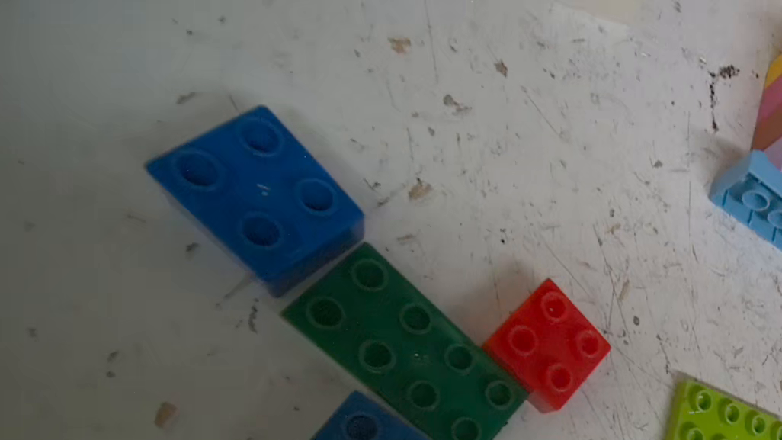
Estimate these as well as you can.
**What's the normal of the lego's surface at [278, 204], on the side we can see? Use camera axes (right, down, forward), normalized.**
x=0.04, y=-0.33, z=-0.94

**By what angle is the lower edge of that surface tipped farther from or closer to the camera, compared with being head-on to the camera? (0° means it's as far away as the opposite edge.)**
Closer to the camera by 20°

